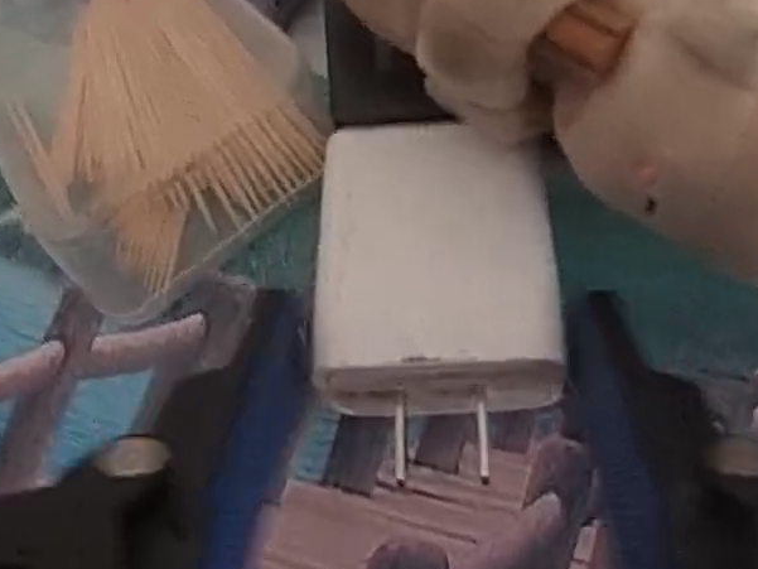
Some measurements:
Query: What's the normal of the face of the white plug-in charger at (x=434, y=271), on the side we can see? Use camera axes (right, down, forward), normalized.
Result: x=-0.10, y=-0.42, z=-0.90
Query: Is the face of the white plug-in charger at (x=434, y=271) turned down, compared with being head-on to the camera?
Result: No
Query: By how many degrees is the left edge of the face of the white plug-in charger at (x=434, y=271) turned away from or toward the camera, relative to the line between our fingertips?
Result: Away by 3°
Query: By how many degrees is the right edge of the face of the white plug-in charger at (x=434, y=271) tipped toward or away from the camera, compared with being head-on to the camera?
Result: Toward by 3°
